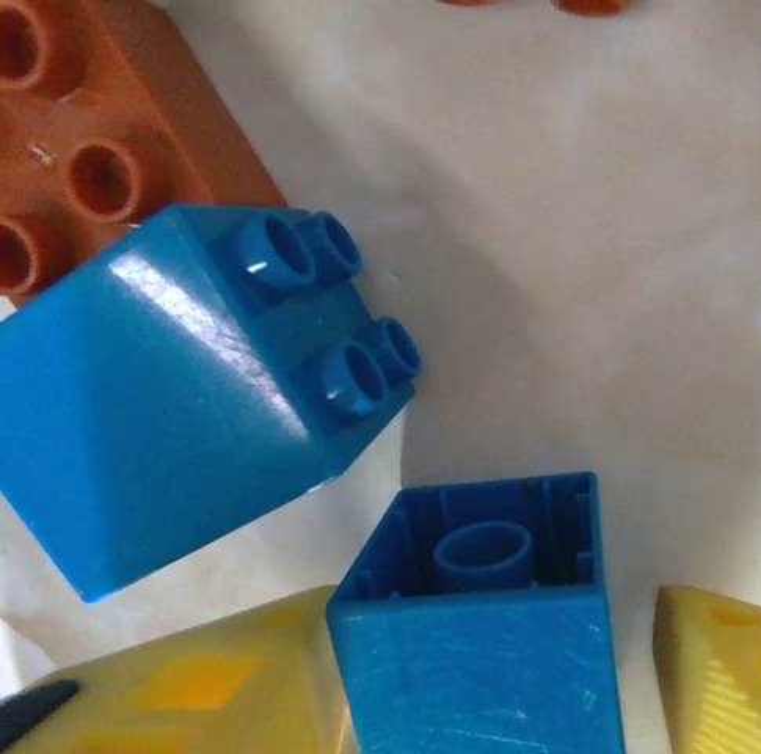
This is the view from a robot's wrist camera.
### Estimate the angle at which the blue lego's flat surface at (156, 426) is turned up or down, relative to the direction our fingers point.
Up by 11 degrees

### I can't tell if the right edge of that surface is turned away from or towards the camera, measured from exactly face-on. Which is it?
Towards

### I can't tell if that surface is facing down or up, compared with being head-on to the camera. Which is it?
Down

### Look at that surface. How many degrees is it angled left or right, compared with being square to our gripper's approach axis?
Left by 6 degrees

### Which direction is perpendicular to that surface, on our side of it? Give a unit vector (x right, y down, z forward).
x=-0.29, y=0.24, z=-0.93

